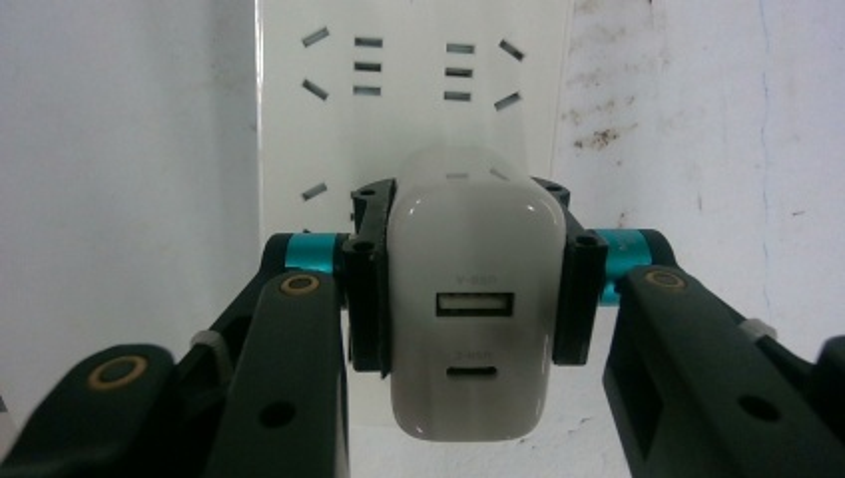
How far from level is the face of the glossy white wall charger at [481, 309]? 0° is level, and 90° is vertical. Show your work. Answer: Normal (right, down, forward): (0.01, 0.30, -0.95)
Up: (0.04, 0.21, -0.98)
Result: 5 degrees
